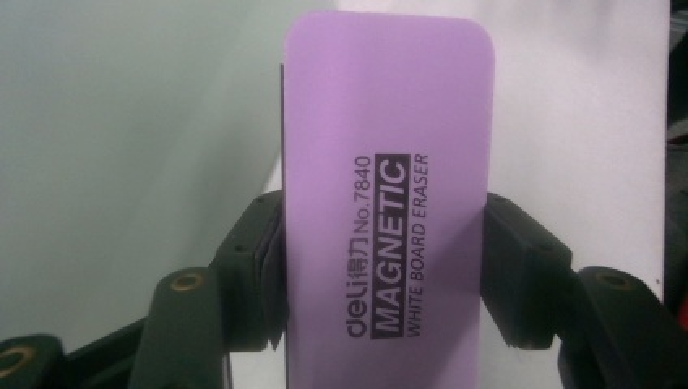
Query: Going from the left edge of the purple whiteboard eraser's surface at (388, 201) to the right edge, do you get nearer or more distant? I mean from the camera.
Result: More distant.
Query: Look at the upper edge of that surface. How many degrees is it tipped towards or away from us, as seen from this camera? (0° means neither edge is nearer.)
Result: 5° towards us.
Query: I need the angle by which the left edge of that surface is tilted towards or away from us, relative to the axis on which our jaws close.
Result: 6° towards us.
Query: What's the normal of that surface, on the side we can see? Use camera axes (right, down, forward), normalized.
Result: x=0.11, y=0.07, z=-0.99
